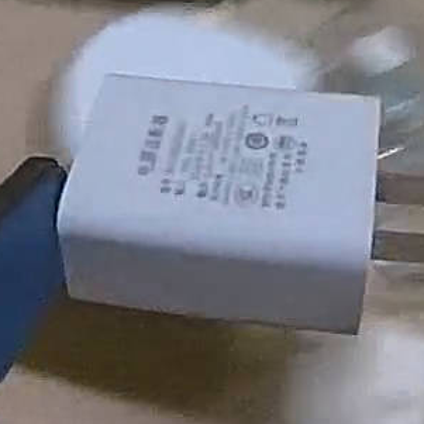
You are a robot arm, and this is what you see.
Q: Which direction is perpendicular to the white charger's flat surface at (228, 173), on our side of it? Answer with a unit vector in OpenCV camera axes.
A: x=-0.04, y=-0.58, z=-0.81
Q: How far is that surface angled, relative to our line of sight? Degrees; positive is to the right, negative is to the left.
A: -2
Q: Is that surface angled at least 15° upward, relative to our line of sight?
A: yes
